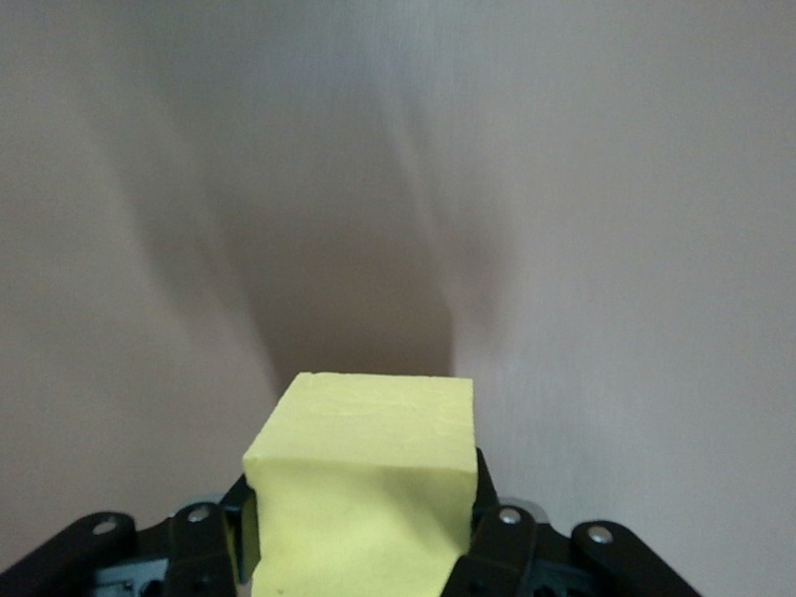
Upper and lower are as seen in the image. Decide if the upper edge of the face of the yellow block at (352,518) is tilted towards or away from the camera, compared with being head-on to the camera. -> Towards the camera
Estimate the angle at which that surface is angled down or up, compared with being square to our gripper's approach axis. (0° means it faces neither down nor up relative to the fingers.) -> Down by 5 degrees
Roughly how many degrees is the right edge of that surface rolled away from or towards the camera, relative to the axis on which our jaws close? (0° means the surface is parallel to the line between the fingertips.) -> Towards the camera by 6 degrees
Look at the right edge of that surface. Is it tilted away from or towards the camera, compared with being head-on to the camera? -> Towards the camera
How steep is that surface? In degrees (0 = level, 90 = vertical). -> 4 degrees
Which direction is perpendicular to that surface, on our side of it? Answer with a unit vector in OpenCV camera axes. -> x=-0.11, y=0.16, z=-0.98
